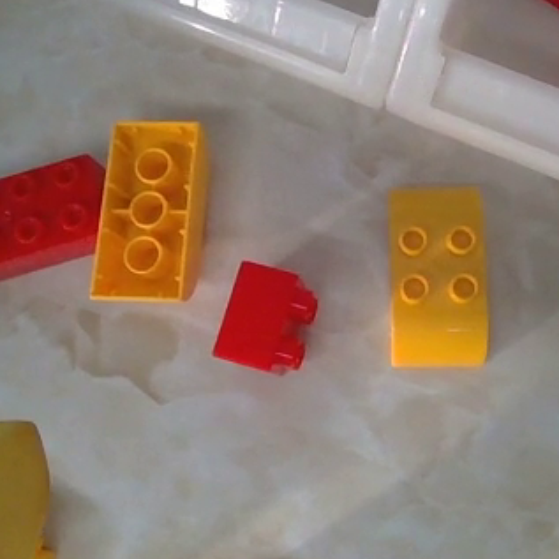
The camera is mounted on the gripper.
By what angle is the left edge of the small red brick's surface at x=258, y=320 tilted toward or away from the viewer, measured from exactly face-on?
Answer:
Away from the viewer by 10 deg
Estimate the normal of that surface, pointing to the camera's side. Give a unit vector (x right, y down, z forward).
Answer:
x=-0.15, y=-0.17, z=-0.97
